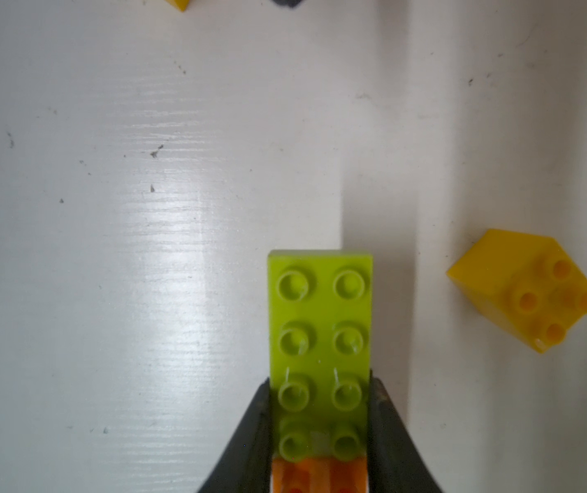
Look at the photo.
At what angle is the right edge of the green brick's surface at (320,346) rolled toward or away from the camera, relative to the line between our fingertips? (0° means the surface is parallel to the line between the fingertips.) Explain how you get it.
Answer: Normal (right, down, forward): [-0.04, 0.11, -0.99]
Line between the fingertips: [1.00, 0.01, -0.07]
Result: Away by 2 deg
